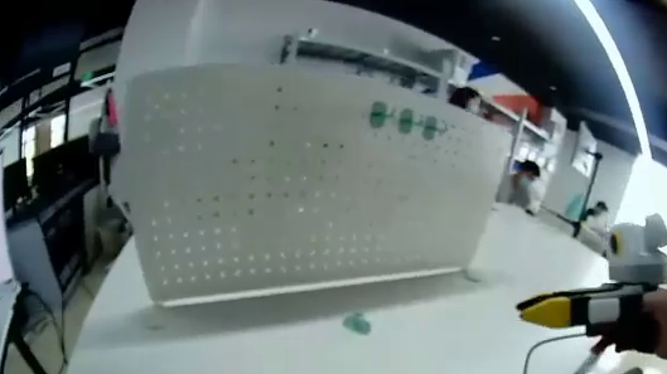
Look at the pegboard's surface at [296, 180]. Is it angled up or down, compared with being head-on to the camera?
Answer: down
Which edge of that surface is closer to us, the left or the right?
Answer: left
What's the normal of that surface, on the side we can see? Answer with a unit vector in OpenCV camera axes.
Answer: (0.33, 0.26, -0.91)
